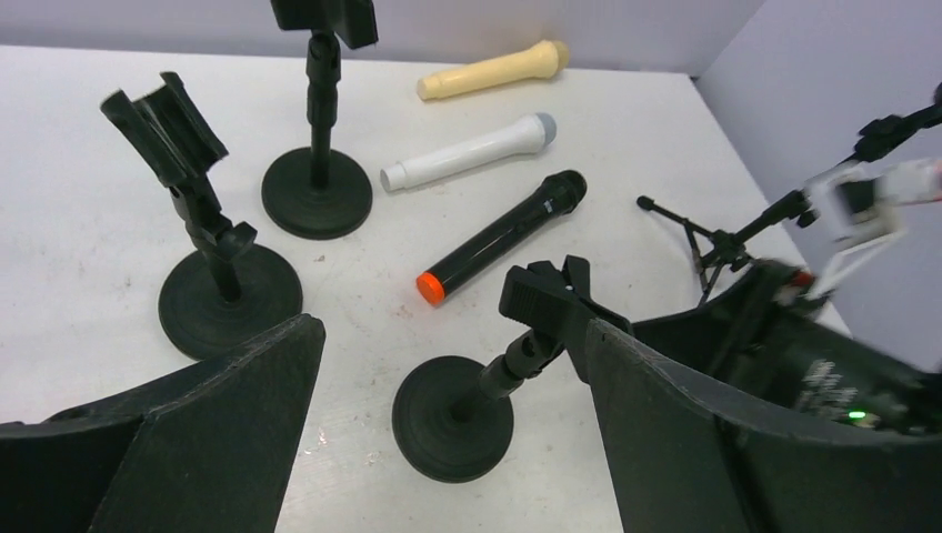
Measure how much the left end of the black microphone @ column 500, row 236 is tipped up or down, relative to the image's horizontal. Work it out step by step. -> Ends: left column 422, row 295; right column 582, row 176
Result: 36 degrees down
